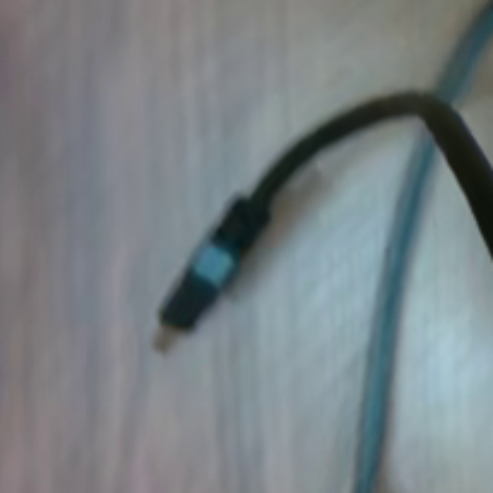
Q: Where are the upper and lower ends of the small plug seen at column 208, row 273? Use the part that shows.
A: column 256, row 202 and column 157, row 347
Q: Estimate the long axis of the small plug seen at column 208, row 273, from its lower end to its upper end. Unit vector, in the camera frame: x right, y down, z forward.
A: x=0.49, y=-0.79, z=-0.37
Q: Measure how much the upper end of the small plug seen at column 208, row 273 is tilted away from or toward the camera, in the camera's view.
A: Toward the camera by 24°.
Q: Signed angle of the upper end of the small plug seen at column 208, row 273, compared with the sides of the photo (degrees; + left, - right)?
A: -34
